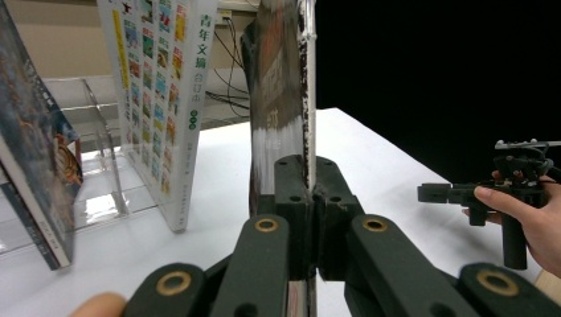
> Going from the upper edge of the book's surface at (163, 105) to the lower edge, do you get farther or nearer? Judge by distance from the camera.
farther
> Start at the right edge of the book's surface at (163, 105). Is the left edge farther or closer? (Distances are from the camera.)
farther
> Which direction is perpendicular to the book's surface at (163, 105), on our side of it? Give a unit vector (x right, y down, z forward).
[-0.71, 0.18, -0.68]
